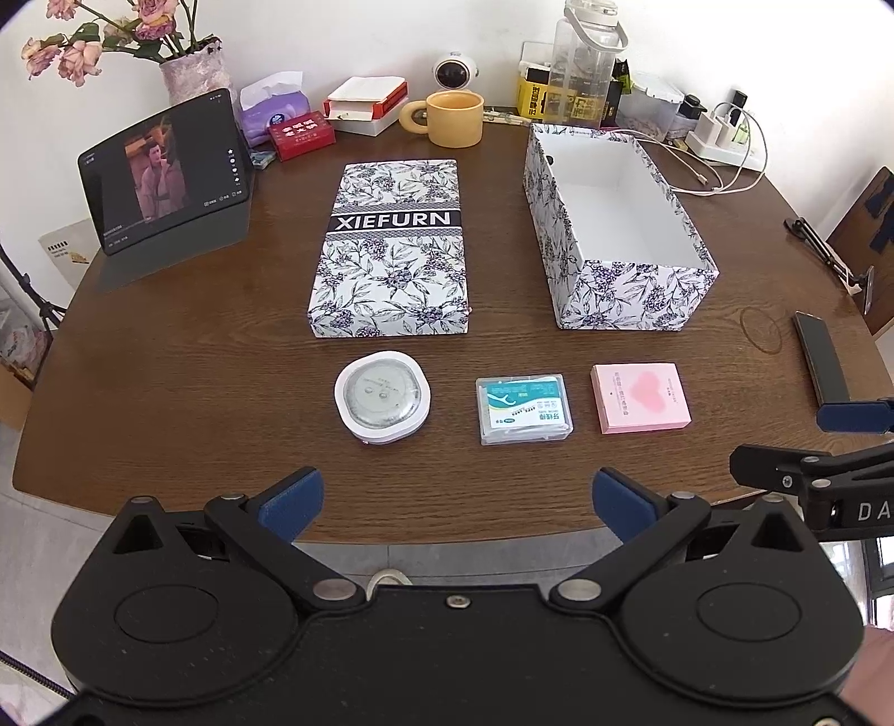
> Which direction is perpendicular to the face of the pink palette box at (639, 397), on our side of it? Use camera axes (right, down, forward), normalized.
x=0.01, y=-0.51, z=-0.86
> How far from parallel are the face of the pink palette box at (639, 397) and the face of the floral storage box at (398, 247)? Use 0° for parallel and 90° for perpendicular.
1°
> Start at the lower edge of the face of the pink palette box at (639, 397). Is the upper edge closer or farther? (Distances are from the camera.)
farther
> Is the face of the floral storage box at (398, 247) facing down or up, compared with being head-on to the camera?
up
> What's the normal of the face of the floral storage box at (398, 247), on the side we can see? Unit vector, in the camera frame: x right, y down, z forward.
x=0.00, y=-0.53, z=-0.85
